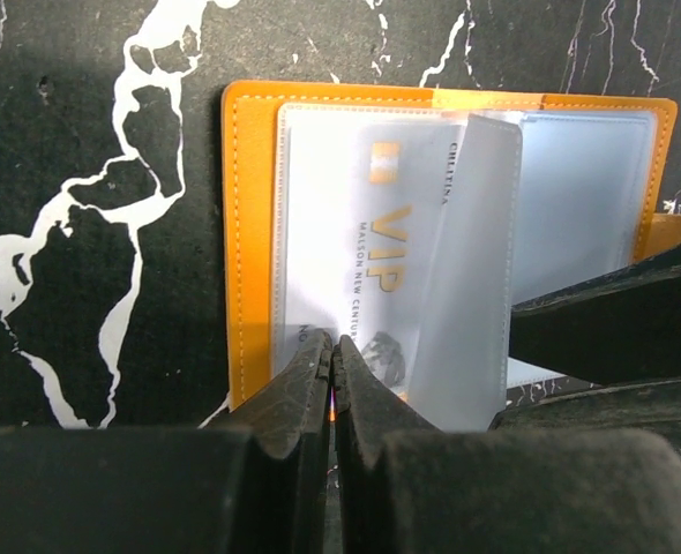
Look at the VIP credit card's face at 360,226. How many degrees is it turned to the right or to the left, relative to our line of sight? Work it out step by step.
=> Normal (right, down, forward): x=0.36, y=0.32, z=-0.88
Result: 24° to the right.
